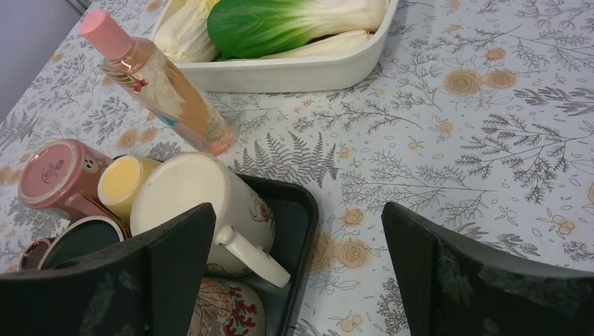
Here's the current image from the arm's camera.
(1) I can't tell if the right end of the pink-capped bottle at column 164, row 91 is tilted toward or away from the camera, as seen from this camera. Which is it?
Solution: away from the camera
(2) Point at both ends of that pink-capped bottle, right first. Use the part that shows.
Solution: column 225, row 149 and column 85, row 17
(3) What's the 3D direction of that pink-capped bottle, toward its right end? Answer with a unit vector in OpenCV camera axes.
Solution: [0.43, 0.52, 0.74]
